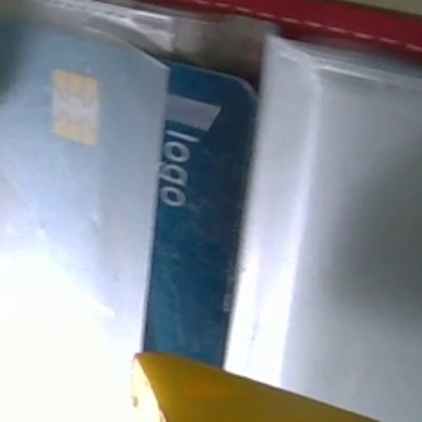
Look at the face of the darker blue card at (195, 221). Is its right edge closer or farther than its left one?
closer
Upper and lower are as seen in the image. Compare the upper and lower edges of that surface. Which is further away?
the lower edge
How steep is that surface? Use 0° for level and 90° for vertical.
1°
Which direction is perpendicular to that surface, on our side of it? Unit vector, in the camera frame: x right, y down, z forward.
[-0.46, 0.43, -0.78]
